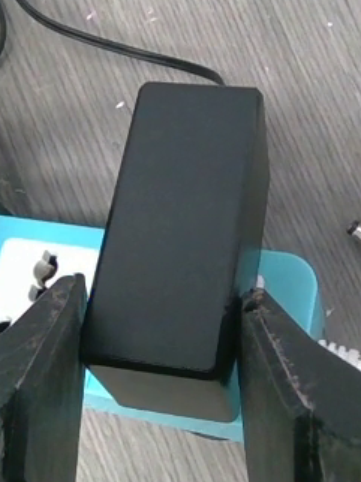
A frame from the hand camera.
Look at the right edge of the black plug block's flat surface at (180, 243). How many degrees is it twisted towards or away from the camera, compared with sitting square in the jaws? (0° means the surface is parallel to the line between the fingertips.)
7° towards the camera
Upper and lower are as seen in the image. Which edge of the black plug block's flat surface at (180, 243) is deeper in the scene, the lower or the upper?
the upper edge
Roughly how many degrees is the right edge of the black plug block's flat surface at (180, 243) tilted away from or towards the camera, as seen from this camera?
7° towards the camera
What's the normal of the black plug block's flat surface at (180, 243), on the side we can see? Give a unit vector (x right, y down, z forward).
x=-0.12, y=-0.33, z=-0.94
